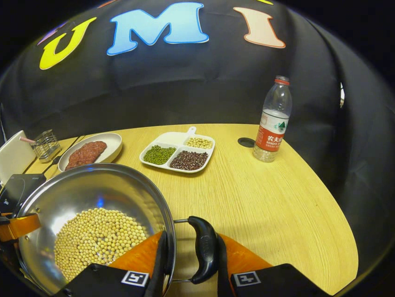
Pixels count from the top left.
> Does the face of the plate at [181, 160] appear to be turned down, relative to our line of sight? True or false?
false
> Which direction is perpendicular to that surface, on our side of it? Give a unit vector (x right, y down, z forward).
[-0.01, -0.83, -0.56]
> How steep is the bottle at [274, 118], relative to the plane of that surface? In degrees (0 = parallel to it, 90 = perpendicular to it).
76 degrees
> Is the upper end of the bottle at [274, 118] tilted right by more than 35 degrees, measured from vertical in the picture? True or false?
false
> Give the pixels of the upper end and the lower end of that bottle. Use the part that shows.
[282, 76] and [261, 160]
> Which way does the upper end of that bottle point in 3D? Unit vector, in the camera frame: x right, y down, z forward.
[0.11, -0.92, -0.37]
